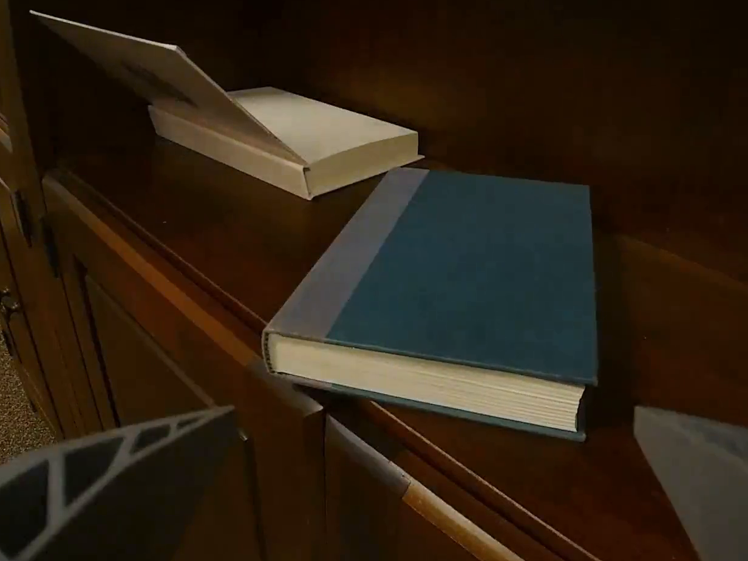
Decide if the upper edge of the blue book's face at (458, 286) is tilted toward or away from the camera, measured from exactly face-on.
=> Away from the camera
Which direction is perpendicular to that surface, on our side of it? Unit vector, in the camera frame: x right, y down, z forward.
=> [0.02, -0.85, -0.52]
